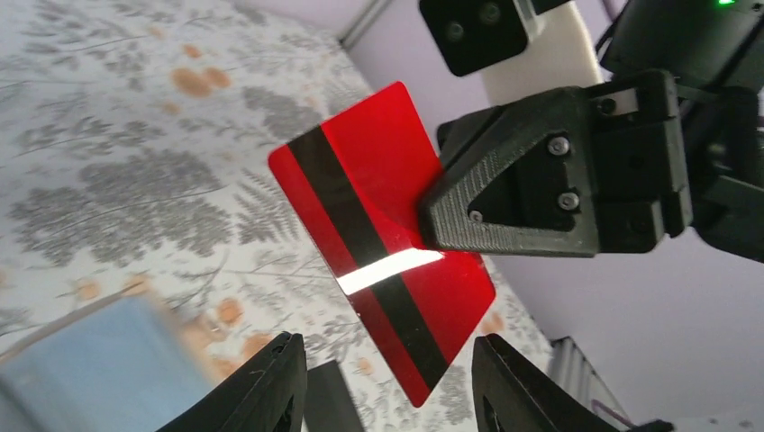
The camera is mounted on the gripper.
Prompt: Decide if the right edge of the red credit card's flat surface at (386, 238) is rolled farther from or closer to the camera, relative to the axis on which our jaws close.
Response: Farther from the camera.

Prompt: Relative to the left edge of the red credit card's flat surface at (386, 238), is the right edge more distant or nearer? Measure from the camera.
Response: More distant.

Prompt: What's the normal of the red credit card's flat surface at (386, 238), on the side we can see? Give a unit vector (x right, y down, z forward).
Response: [0.61, -0.06, -0.79]

